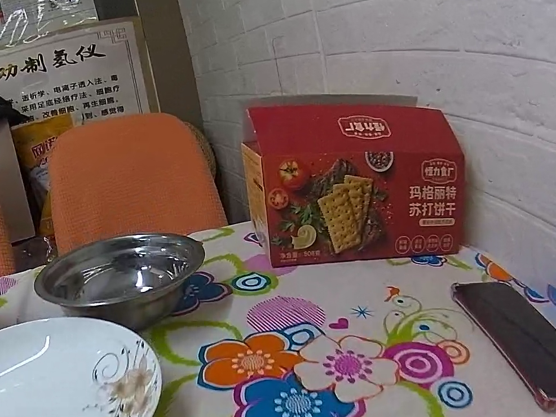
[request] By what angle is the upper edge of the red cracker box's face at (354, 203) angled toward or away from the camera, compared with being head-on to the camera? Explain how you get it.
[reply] Normal (right, down, forward): x=0.20, y=0.24, z=-0.95
Result: Toward by 15 degrees.
